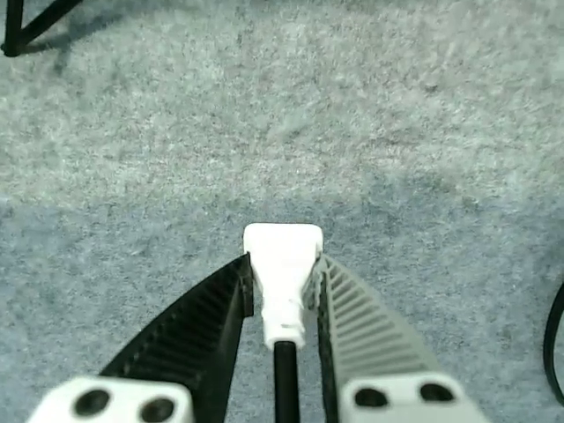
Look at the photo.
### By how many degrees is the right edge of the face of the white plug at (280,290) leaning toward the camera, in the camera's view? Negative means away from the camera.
6

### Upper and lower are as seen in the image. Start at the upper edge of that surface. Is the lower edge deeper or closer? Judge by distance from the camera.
Closer.

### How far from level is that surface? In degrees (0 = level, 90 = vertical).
68 deg.

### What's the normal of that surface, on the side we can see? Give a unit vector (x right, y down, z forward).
(-0.08, -0.70, -0.71)

